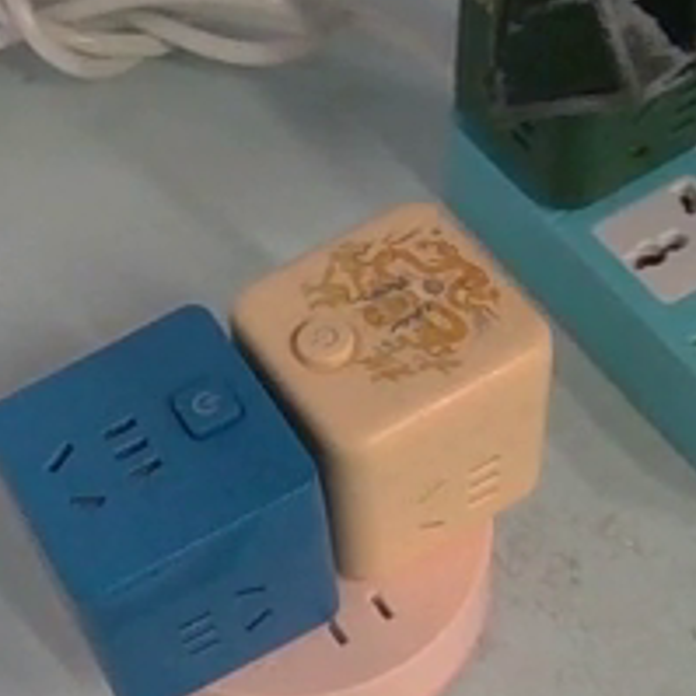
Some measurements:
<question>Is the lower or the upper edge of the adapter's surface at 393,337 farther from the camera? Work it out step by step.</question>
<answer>Normal (right, down, forward): (-0.06, -0.64, -0.77)
Result: Upper.</answer>
